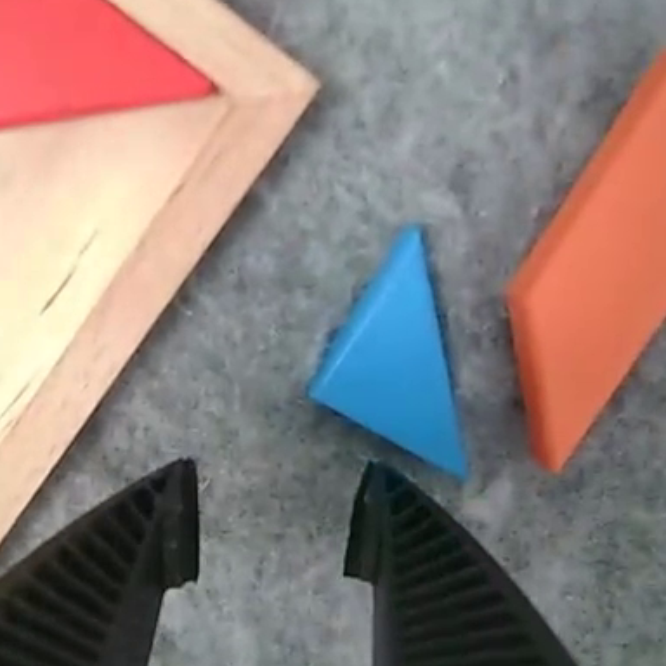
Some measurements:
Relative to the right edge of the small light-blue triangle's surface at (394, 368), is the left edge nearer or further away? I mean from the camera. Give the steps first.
Normal (right, down, forward): (0.15, 0.23, -0.96)
Result: nearer

